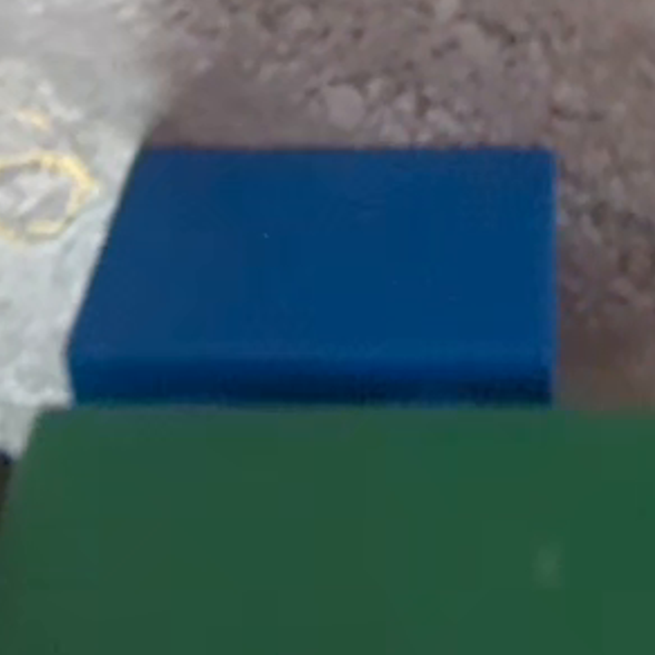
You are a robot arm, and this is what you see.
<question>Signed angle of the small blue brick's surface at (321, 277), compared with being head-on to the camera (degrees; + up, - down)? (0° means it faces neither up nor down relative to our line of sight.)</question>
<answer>44</answer>
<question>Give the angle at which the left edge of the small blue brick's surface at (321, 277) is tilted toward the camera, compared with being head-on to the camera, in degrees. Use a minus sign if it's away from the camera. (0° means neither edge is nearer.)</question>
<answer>-7</answer>
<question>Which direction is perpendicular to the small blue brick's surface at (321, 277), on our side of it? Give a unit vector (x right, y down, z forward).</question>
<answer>[-0.08, -0.67, -0.74]</answer>
